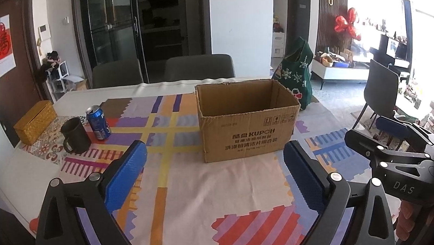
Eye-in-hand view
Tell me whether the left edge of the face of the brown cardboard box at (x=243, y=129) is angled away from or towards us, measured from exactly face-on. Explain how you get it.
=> Normal (right, down, forward): x=0.15, y=0.64, z=-0.76
Result: Towards us
